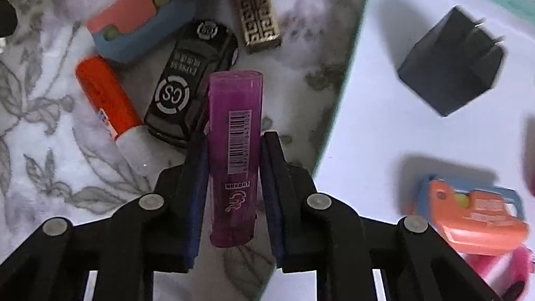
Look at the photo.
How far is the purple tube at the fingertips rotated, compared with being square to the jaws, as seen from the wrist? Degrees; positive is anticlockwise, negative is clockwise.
0
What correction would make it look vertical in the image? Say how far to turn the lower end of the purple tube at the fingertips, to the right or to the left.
0 degrees
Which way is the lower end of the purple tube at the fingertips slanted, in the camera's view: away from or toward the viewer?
away from the viewer
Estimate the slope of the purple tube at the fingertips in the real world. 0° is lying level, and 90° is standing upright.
26 degrees
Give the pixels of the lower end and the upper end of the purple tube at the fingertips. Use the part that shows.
(233, 247) and (235, 71)
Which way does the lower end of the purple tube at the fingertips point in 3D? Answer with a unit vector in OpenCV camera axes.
[-0.03, 0.93, 0.37]
